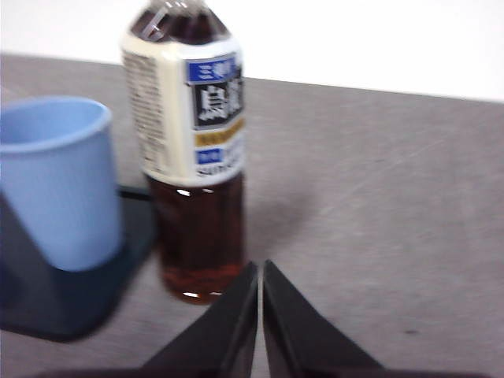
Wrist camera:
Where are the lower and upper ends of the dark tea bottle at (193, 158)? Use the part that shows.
(209, 303) and (176, 0)

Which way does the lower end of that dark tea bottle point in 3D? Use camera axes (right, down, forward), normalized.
x=0.01, y=0.83, z=0.55

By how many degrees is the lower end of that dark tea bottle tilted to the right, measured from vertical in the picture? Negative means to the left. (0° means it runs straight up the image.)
6

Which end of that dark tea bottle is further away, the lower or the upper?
Lower

